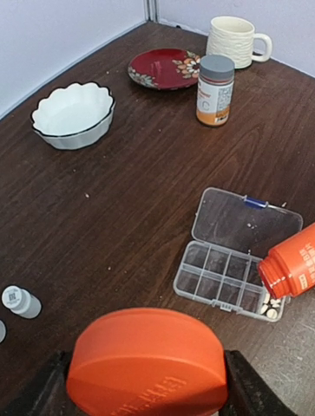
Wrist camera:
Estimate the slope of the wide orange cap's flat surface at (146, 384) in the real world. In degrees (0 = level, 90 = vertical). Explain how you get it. Normal (right, down, forward): [-0.01, 0.31, -0.95]
Up: [-0.04, -0.52, -0.85]
Result: 49 deg
